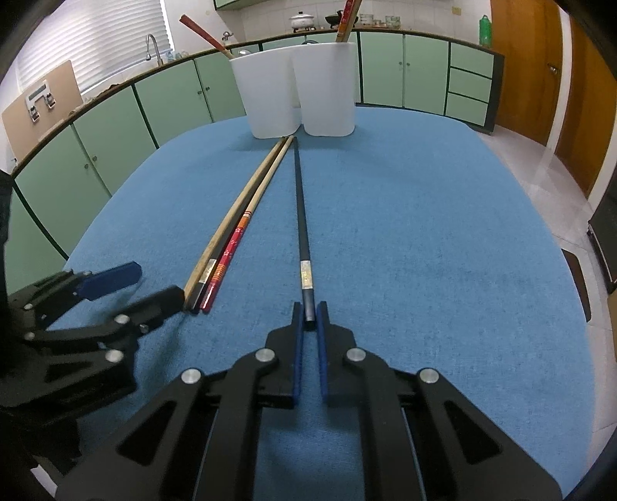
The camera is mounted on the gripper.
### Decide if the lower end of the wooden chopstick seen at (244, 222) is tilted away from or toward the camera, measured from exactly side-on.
toward the camera

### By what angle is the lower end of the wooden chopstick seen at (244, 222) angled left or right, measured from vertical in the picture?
left by 27 degrees

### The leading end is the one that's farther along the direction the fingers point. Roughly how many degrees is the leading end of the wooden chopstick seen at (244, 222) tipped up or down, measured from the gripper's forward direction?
up by 38 degrees

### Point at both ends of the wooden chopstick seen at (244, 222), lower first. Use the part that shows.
(203, 311) and (293, 136)

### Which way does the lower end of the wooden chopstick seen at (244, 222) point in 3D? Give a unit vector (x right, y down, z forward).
x=-0.20, y=0.78, z=-0.60

